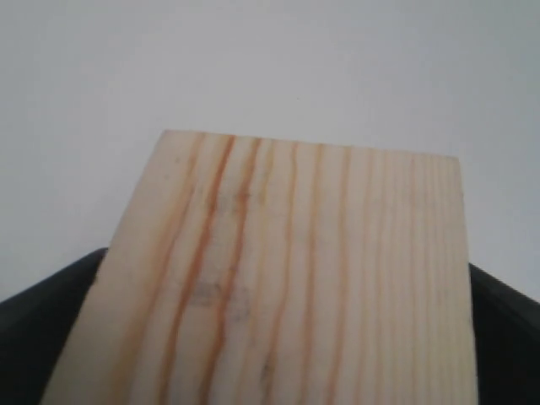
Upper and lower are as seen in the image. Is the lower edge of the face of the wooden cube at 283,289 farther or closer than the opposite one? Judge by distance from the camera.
closer
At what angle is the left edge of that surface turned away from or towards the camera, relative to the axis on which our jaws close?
4 degrees away from the camera
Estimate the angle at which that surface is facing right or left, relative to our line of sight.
1 degree left
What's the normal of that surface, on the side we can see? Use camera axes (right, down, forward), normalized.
[-0.05, -0.53, -0.85]
